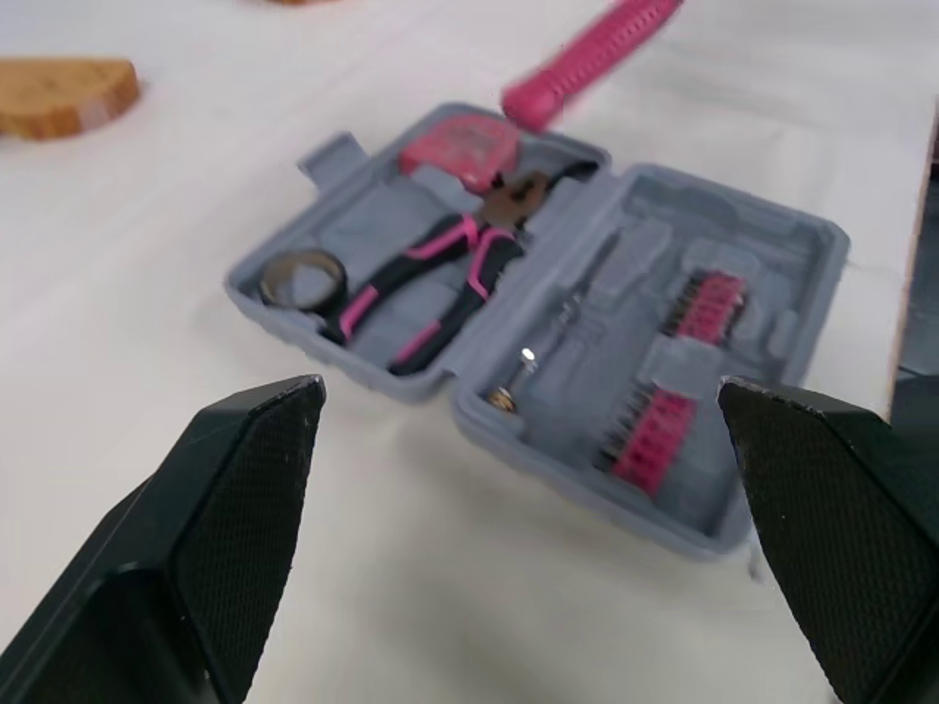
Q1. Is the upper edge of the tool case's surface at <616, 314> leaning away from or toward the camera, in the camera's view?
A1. away

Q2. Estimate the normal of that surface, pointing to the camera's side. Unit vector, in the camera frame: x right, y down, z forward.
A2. (-0.03, -0.59, -0.81)

